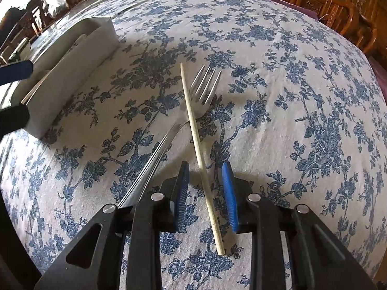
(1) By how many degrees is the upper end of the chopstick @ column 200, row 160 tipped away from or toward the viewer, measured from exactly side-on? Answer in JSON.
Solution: {"direction": "away", "degrees": 21}
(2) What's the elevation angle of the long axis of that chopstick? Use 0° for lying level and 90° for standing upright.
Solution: 1°.
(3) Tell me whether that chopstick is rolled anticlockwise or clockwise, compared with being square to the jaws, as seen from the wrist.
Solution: Anticlockwise.
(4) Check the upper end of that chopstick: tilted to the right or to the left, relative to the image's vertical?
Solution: Left.
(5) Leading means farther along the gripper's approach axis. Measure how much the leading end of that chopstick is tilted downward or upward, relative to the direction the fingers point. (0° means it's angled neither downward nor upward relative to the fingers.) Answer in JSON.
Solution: {"direction": "up", "degrees": 49}
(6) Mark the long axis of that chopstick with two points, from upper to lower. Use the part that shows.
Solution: column 181, row 62 and column 222, row 255
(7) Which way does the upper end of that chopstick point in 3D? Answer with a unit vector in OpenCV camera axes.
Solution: (-0.18, -0.92, 0.34)
